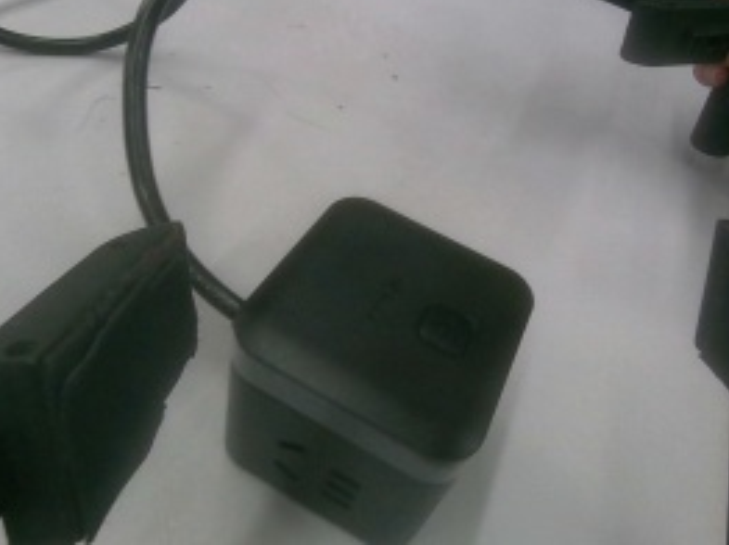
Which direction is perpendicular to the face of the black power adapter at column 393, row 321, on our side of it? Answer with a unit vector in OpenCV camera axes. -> (0.19, -0.62, -0.76)
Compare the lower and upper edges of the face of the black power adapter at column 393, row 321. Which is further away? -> upper
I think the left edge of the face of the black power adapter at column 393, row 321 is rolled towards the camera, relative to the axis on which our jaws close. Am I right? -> yes
